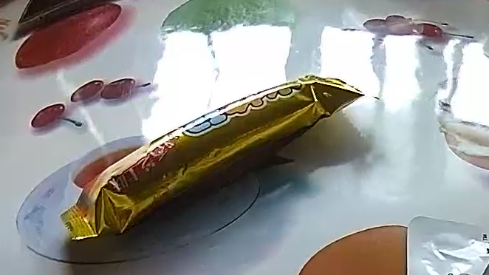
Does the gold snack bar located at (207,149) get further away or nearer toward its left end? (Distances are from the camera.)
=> nearer
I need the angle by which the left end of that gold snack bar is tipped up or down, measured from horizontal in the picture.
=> 27 deg down
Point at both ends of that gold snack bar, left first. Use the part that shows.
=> (68,233) and (358,83)
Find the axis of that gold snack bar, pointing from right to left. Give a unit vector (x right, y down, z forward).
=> (-0.86, 0.39, -0.33)
